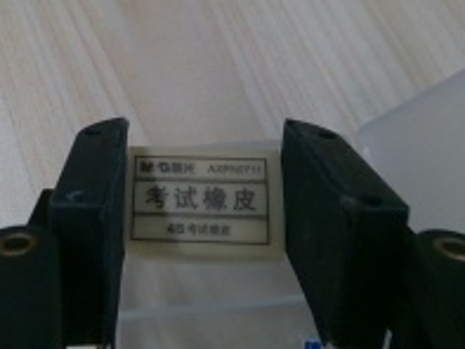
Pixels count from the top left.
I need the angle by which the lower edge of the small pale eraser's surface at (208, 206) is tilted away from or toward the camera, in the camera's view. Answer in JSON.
{"direction": "toward", "degrees": 3}
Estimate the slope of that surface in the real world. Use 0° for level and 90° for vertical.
11 degrees
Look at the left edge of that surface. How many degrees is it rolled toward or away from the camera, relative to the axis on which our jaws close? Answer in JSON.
{"direction": "away", "degrees": 3}
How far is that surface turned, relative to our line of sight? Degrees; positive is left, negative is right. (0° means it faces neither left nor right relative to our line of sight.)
-3
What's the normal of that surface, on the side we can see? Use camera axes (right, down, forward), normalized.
x=0.10, y=-0.11, z=-0.99
